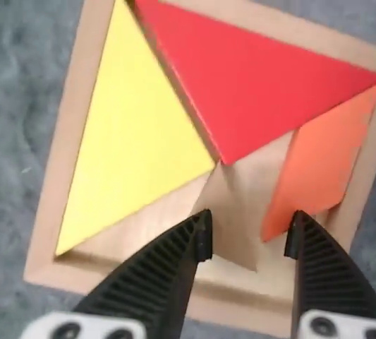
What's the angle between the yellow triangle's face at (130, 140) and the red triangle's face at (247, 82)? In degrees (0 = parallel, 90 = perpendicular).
2°
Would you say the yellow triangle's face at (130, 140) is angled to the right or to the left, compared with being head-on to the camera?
to the left
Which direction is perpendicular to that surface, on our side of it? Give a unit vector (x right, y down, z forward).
(-0.08, 0.11, -0.99)
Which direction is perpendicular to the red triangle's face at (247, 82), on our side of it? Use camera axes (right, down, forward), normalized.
(-0.05, 0.11, -0.99)
